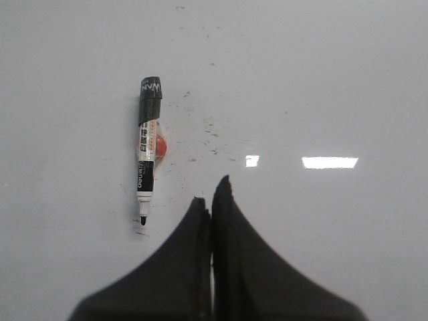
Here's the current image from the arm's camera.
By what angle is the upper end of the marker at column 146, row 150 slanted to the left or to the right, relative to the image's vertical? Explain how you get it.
Ends: upper column 150, row 76; lower column 142, row 225
Result: 3 deg right
